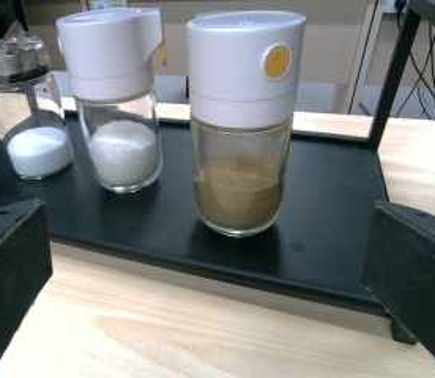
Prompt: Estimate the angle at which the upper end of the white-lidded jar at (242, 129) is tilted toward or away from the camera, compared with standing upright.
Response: Toward the camera by 1 degree

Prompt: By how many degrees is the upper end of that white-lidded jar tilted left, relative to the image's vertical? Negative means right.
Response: -2

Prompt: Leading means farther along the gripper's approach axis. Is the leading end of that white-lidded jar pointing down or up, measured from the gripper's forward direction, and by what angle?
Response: Down by 73 degrees

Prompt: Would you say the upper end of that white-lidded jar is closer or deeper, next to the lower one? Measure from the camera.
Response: Closer

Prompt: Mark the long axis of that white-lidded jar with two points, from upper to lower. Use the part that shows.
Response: (245, 11) and (239, 236)

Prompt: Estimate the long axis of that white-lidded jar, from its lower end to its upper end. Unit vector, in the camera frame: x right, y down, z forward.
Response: [-0.01, -0.82, -0.57]

